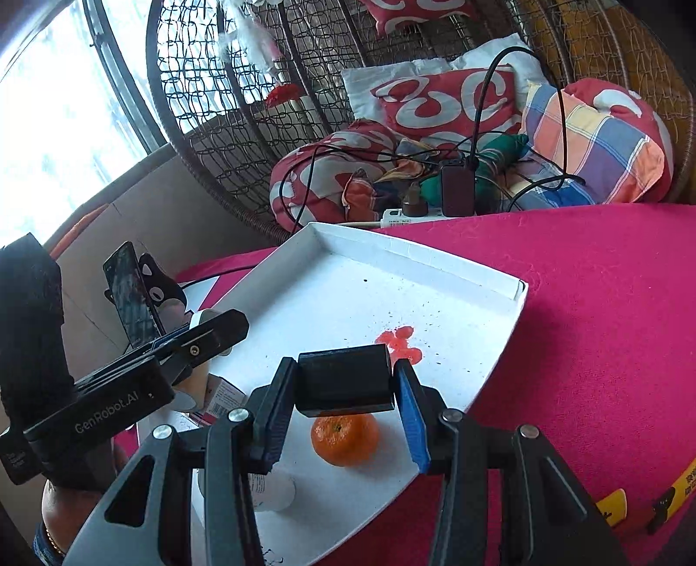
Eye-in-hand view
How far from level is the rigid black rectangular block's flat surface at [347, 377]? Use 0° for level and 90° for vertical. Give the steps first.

Normal (right, down, forward): x=-0.16, y=-0.61, z=-0.78
Up: x=-0.37, y=-0.68, z=-0.63
Result: 15 deg.

